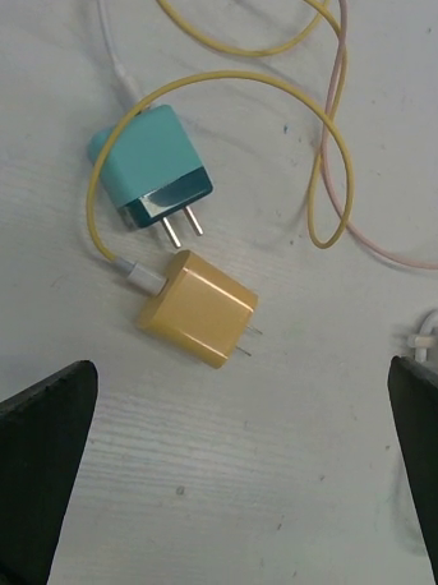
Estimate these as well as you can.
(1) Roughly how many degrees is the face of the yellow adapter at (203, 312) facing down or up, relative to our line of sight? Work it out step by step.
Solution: Normal (right, down, forward): [0.34, -0.01, -0.94]
Result: 2 degrees down
